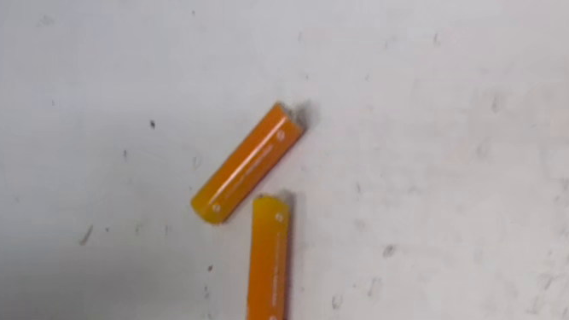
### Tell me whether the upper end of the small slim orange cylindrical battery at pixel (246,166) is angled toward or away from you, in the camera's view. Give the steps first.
Ends: upper (292,115); lower (200,217)
Axis, lower to upper (right, down, forward): (0.68, -0.71, -0.18)
Result: Toward.

